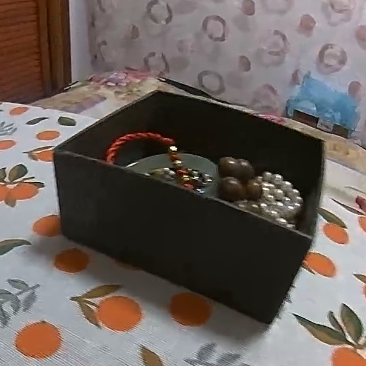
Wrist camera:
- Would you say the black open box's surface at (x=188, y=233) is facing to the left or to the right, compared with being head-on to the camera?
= left
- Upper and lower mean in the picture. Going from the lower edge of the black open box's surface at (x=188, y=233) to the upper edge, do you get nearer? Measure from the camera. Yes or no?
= yes
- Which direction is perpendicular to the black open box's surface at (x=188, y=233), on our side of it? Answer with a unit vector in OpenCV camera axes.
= (-0.37, 0.44, -0.82)
